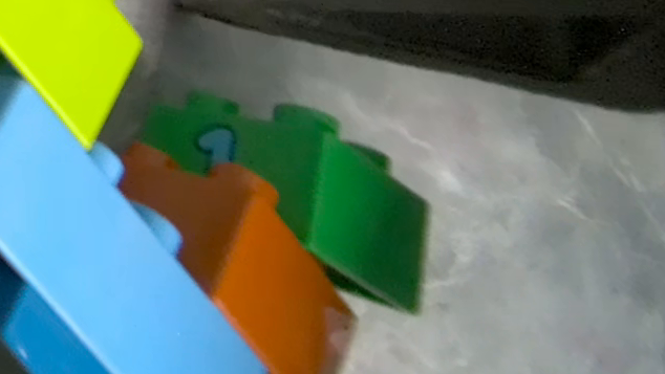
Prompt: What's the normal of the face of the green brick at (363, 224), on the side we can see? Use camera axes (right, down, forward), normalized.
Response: x=0.88, y=0.05, z=-0.47

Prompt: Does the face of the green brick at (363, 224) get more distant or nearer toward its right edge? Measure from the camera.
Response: more distant

